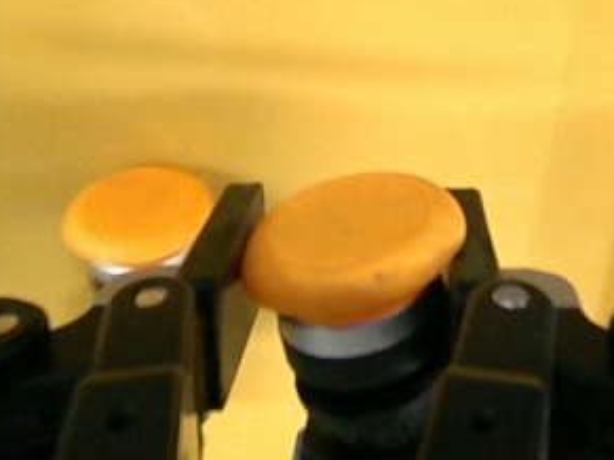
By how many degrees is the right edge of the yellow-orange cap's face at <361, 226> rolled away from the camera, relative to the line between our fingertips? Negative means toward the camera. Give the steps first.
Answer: Normal (right, down, forward): x=-0.18, y=-0.81, z=-0.56
Line between the fingertips: x=1.00, y=0.00, z=-0.09
Result: -8
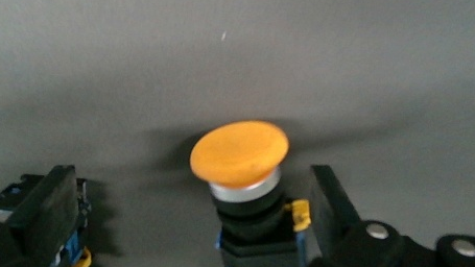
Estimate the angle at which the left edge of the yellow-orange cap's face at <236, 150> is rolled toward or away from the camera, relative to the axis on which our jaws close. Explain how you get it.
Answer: Normal (right, down, forward): x=-0.14, y=-0.76, z=-0.64
Line between the fingertips: x=1.00, y=-0.02, z=0.07
Result: Away from the camera by 9°
